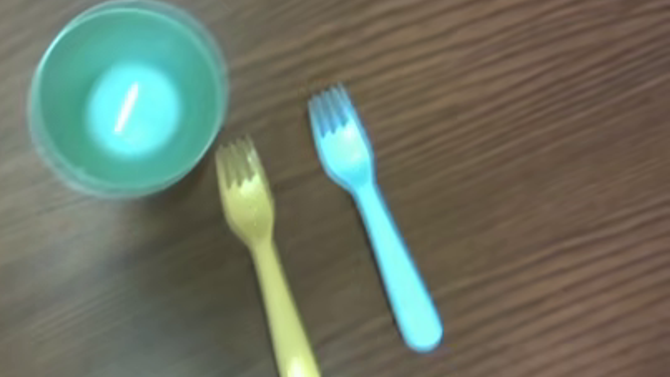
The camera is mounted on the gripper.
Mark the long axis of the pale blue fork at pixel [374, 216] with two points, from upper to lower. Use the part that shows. [319, 93] and [432, 350]
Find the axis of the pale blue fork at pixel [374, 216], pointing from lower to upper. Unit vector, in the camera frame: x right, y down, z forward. [-0.39, -0.90, -0.20]
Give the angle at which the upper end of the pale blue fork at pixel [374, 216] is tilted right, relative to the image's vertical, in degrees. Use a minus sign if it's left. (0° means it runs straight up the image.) -24
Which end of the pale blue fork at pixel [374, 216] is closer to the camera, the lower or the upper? upper
